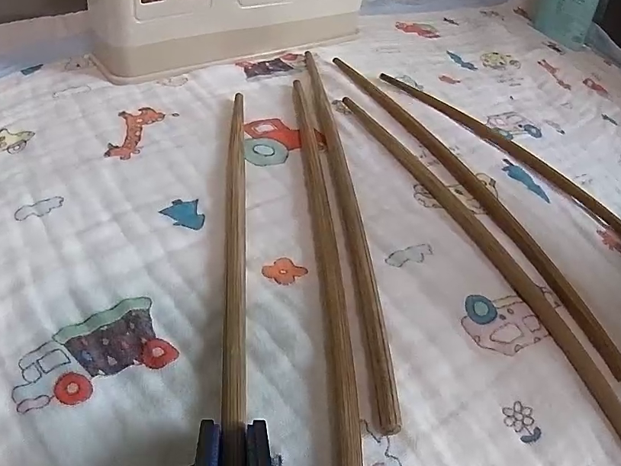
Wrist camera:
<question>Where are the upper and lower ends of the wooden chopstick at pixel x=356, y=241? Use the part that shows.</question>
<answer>x=307, y=52 and x=390, y=435</answer>
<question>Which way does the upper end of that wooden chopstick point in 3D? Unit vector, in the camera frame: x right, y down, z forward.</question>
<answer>[-0.10, -0.72, 0.69]</answer>
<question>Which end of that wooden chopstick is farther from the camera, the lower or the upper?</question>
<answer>upper</answer>
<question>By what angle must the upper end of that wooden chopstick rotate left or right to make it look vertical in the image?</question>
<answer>turn it right by 12°</answer>
